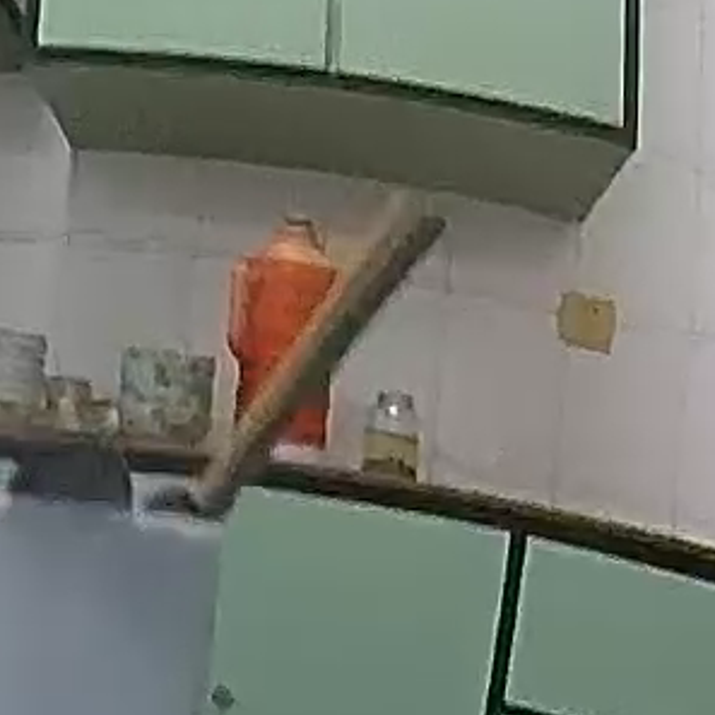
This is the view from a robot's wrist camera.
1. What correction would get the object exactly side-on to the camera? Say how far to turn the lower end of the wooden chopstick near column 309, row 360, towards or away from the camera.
turn it away from the camera by 6 degrees
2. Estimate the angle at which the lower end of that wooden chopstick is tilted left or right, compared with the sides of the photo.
left by 37 degrees
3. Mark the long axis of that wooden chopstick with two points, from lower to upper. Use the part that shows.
column 192, row 520 and column 429, row 204
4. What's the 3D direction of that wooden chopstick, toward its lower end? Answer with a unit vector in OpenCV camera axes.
[-0.58, 0.80, -0.12]
